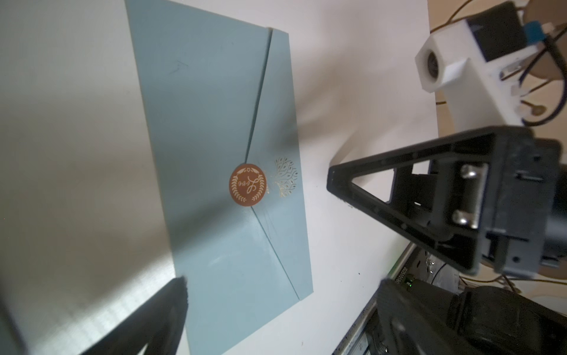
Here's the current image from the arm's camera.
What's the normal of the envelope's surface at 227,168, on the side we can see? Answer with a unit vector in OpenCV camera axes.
(0.59, 0.06, -0.80)
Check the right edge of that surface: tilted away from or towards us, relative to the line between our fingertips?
Away.
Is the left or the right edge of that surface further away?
Right.
